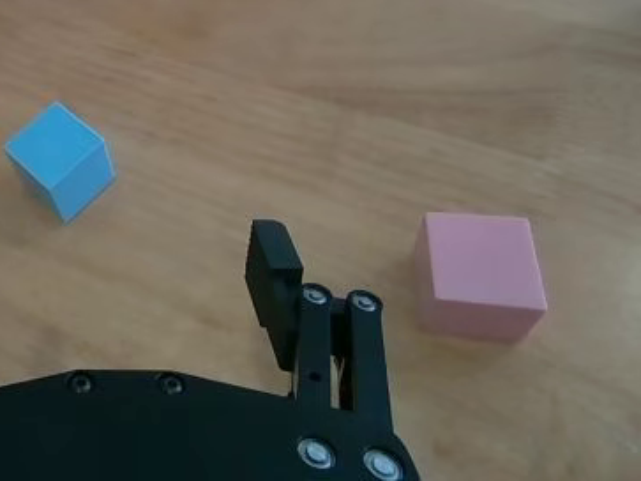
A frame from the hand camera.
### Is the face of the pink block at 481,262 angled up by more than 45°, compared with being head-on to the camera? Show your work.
Normal (right, down, forward): (0.03, -0.43, -0.90)
Result: Nope

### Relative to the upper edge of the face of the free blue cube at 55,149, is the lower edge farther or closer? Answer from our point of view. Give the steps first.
Normal (right, down, forward): (0.08, -0.42, -0.91)
Result: Closer

